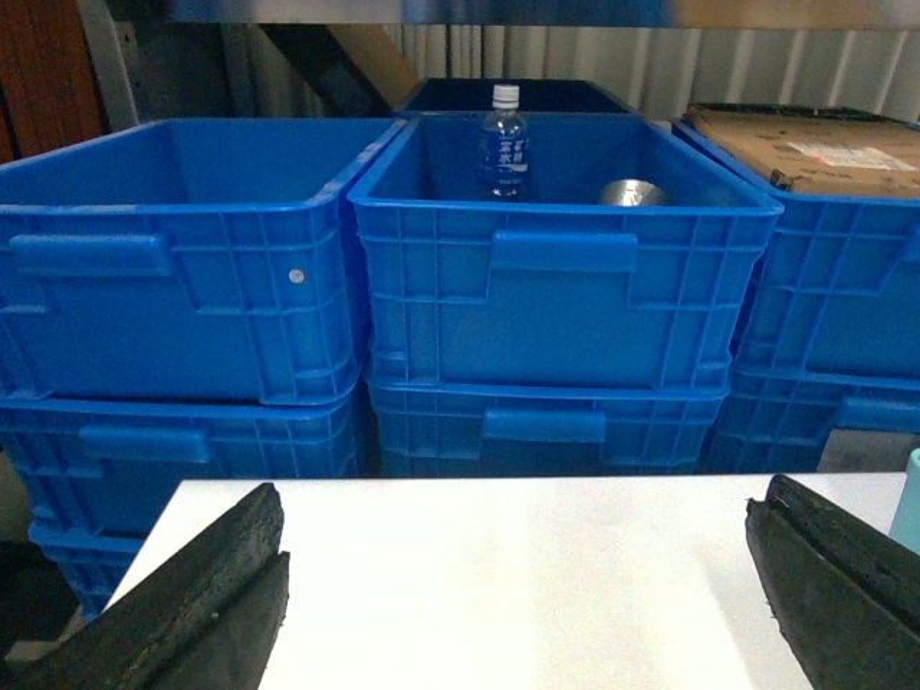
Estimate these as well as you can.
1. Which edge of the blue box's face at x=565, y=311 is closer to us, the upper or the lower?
Upper
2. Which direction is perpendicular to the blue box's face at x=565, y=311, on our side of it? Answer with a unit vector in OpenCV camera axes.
x=-0.05, y=0.55, z=-0.84
